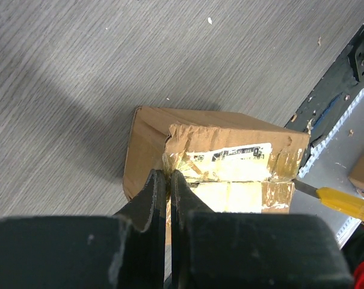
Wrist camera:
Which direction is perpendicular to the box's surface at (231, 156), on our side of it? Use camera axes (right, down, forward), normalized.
x=0.45, y=0.31, z=-0.84

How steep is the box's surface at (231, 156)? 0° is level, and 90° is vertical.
6 deg

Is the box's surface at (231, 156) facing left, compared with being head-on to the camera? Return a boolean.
false

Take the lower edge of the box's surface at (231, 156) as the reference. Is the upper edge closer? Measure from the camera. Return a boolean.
true

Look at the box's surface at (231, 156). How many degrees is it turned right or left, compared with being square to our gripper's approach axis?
27 deg right

